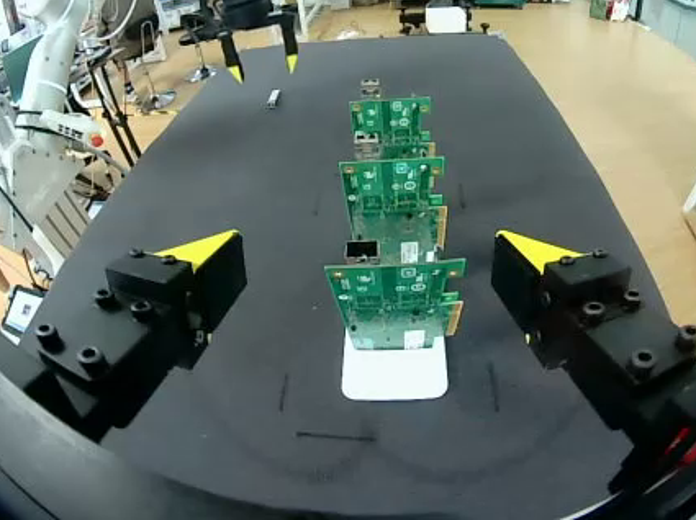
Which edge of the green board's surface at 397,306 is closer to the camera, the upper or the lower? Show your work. Normal (right, down, forward): x=-0.08, y=0.82, z=-0.56
Result: Upper.
